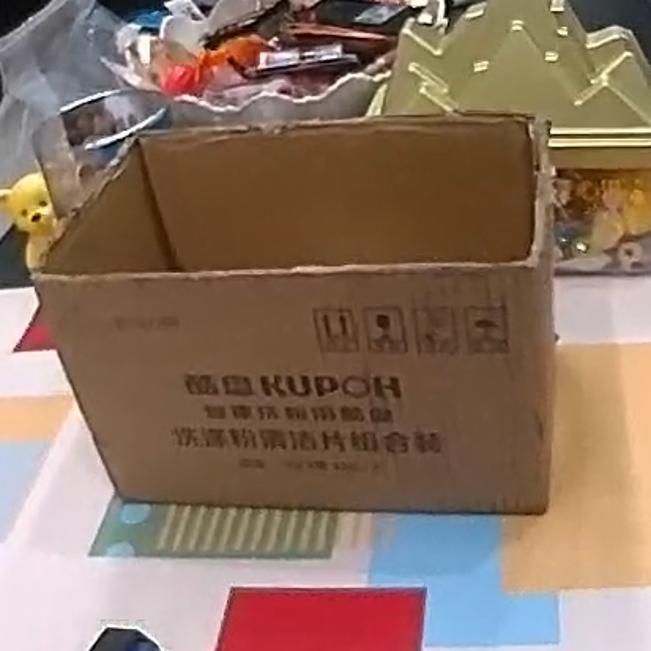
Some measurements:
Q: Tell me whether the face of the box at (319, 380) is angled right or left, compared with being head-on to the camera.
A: left
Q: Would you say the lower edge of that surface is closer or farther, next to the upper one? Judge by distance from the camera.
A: farther
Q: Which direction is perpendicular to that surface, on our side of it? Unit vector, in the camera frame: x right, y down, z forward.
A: [-0.21, 0.62, -0.76]
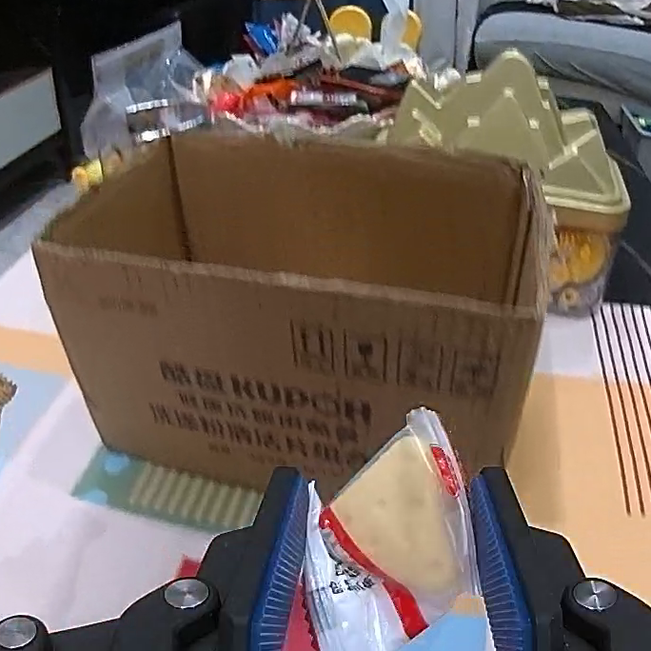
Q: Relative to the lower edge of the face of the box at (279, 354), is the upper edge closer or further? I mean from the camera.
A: closer
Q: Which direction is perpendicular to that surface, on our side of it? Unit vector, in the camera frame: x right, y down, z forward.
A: [-0.29, 0.61, -0.73]
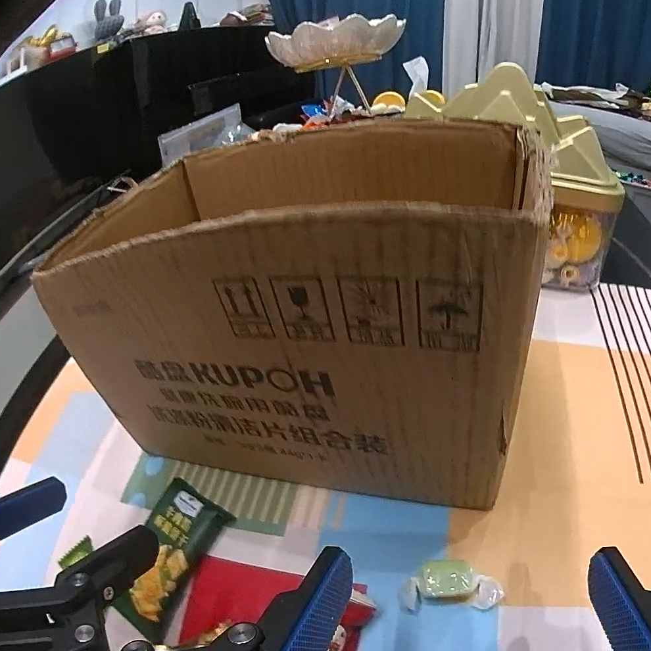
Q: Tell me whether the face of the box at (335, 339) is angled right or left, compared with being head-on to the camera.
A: left
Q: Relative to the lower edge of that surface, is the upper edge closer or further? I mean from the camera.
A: closer
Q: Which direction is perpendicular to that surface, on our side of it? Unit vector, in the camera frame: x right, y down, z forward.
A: [-0.35, 0.63, -0.69]
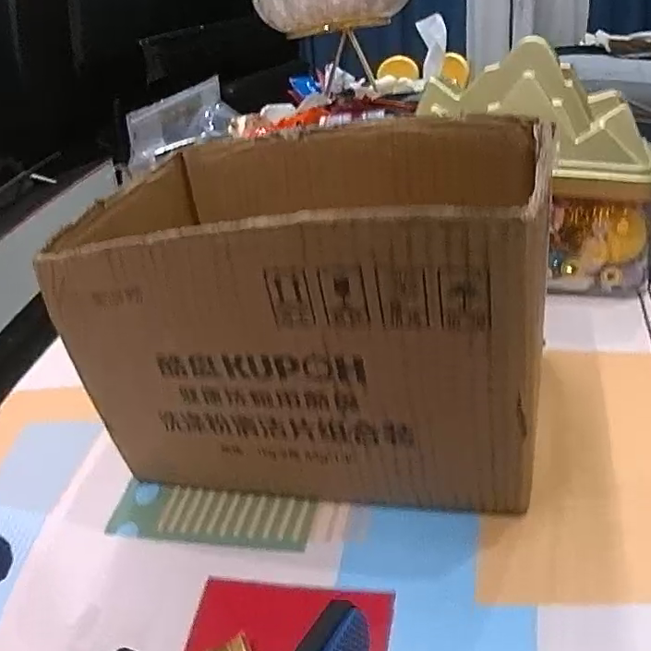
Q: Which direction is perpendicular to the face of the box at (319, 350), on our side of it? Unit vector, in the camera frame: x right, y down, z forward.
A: [-0.34, 0.57, -0.75]
